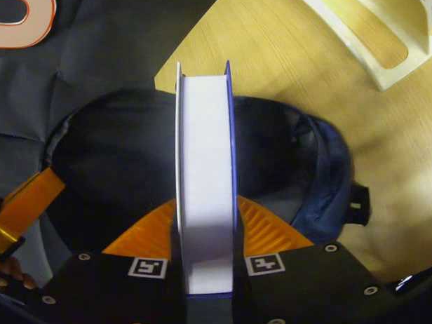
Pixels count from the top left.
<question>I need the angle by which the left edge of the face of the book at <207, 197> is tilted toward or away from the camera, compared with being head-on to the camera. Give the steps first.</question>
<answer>Normal (right, down, forward): (0.06, -0.16, -0.98)
Result: 2 degrees toward the camera</answer>
